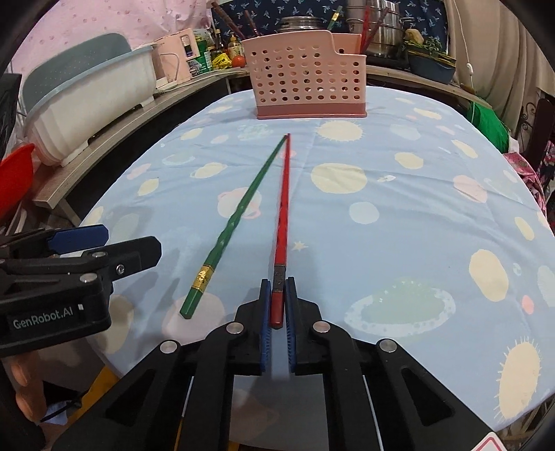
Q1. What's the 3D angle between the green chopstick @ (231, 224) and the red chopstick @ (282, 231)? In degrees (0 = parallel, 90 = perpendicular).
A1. 13 degrees

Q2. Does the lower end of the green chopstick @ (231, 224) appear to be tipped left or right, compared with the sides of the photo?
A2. Left

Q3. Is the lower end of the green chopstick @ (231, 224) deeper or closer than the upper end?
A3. Closer

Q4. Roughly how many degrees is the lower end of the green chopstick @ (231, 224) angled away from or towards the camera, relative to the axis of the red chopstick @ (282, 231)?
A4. 8 degrees away

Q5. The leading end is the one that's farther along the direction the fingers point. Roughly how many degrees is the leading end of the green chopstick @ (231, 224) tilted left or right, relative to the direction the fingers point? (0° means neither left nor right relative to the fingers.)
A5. 20 degrees right

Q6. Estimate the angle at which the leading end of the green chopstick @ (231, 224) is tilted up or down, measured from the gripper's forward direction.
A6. 36 degrees up

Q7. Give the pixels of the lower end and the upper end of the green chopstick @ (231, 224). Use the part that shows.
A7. (184, 318) and (286, 135)

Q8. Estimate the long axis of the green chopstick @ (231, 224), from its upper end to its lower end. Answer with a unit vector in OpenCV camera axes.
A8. x=-0.29, y=0.72, z=-0.63

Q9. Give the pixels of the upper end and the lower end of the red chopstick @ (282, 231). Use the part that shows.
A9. (288, 134) and (275, 328)

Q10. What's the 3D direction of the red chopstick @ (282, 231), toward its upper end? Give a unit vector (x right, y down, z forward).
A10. x=0.06, y=-0.72, z=0.69

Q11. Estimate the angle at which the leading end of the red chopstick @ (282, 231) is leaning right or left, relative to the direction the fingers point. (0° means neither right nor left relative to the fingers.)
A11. 4 degrees right

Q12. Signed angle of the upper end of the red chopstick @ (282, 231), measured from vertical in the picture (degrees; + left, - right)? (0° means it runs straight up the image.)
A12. -4

